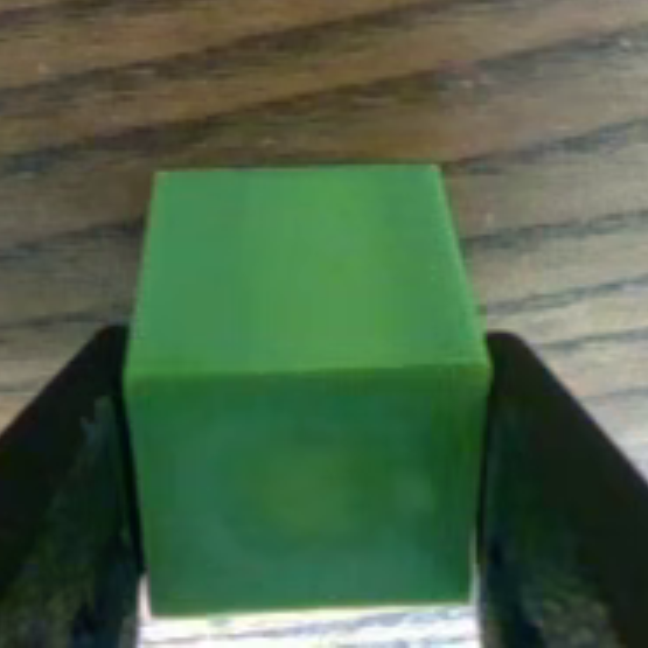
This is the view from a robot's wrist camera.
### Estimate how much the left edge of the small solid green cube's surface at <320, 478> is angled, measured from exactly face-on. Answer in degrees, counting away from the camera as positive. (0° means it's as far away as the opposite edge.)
-2

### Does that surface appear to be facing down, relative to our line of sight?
yep

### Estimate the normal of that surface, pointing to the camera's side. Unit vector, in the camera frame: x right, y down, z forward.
(0.02, 0.57, -0.82)

